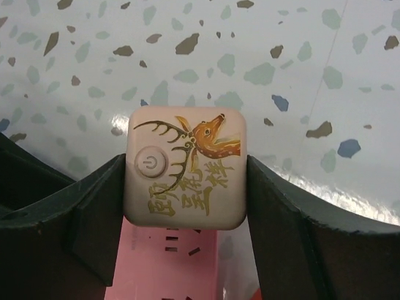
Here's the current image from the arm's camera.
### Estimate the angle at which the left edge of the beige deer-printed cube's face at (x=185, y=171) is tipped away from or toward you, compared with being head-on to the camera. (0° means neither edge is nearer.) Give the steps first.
Normal (right, down, forward): (0.01, -0.15, -0.99)
Result: 2° away from me

